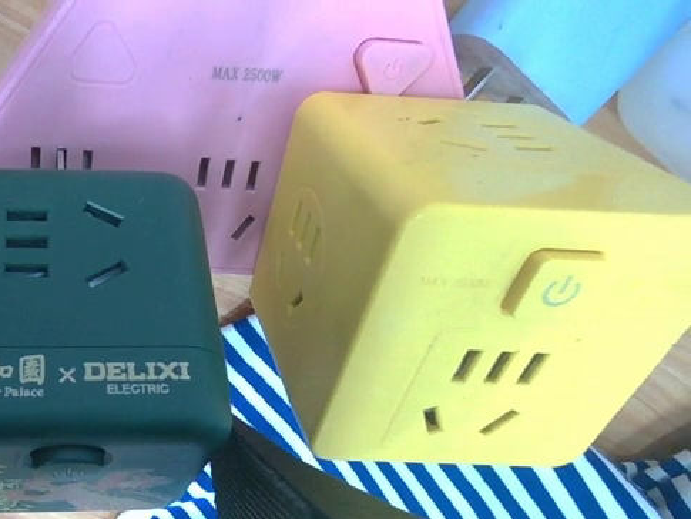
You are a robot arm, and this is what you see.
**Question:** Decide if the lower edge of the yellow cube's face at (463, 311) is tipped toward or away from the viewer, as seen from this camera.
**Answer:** Away from the viewer

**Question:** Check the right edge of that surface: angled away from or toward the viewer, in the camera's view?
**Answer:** Away from the viewer

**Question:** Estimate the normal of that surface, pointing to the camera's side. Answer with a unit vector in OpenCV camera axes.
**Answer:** (0.30, 0.47, -0.83)

